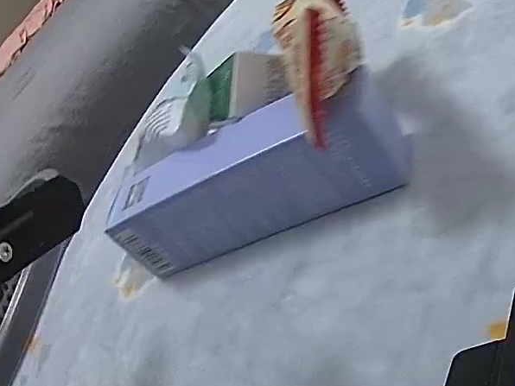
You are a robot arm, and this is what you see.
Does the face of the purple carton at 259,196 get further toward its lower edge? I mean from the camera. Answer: Yep.
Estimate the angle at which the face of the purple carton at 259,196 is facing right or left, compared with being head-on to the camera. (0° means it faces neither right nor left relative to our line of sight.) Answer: Left by 13 deg.
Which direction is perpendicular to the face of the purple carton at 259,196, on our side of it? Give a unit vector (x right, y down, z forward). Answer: [-0.16, 0.71, -0.68]
